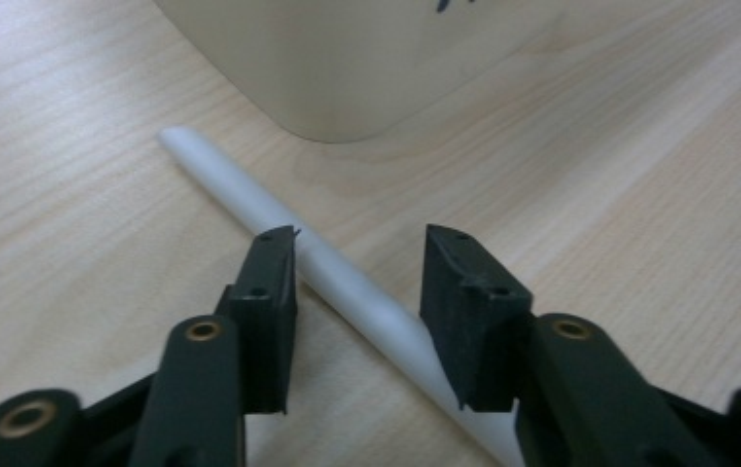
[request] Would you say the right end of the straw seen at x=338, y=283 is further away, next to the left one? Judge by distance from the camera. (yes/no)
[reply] No.
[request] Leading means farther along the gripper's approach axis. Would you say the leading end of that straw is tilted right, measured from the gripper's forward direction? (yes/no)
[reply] No.
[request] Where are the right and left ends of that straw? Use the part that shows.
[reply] x=525, y=463 and x=170, y=121
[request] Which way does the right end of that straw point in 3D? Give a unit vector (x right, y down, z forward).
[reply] x=0.72, y=0.64, z=-0.27
